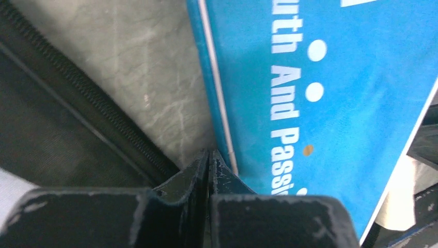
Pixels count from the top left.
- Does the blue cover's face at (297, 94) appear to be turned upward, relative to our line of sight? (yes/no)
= No.
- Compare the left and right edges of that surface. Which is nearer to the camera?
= The left edge.
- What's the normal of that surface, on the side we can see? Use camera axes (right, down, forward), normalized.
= [0.21, 0.31, -0.93]
